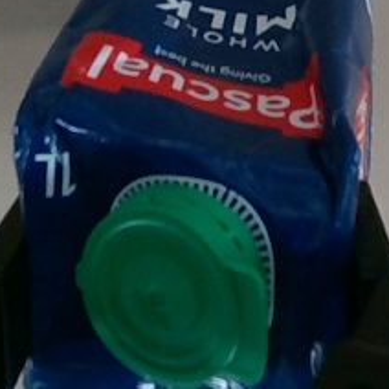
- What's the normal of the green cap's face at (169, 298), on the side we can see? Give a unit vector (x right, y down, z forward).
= [-0.25, 0.59, -0.77]
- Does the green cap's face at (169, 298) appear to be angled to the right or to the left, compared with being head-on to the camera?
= Left
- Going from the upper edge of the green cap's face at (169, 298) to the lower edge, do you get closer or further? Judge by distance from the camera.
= Further
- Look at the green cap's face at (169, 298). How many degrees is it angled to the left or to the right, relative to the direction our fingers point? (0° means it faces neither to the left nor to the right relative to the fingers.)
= Left by 12 degrees
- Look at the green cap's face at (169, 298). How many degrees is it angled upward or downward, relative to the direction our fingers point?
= Down by 11 degrees
